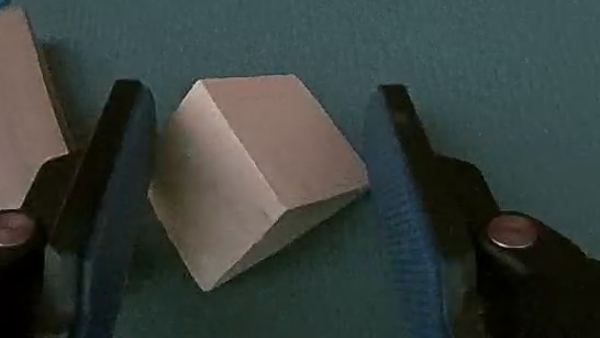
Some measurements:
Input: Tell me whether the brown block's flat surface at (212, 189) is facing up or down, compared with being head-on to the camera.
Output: down
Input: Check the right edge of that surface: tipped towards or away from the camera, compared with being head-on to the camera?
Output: towards
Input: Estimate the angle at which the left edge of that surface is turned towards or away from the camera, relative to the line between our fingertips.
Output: 34 deg away
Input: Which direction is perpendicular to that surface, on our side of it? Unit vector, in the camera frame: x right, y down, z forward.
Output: x=-0.49, y=0.16, z=-0.86
